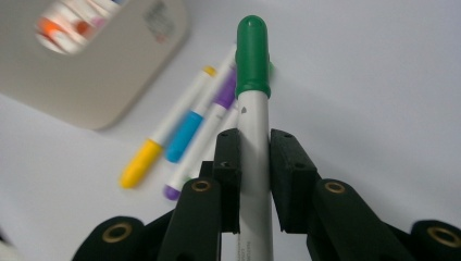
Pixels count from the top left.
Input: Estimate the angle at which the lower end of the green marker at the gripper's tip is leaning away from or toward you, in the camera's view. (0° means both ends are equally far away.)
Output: toward by 21°
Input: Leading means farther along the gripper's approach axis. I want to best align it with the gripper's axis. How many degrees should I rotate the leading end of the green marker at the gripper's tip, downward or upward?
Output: turn it down by 54°
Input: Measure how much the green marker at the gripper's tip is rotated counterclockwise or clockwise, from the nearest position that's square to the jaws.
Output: CW by 2°
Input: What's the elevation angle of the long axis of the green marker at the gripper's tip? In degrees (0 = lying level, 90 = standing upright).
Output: 3°
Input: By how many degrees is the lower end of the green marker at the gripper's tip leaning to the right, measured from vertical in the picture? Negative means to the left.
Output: 0
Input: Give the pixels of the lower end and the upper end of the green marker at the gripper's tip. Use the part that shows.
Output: column 255, row 260 and column 254, row 15
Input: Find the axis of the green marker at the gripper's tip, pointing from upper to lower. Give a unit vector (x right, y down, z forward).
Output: x=-0.03, y=0.95, z=-0.31
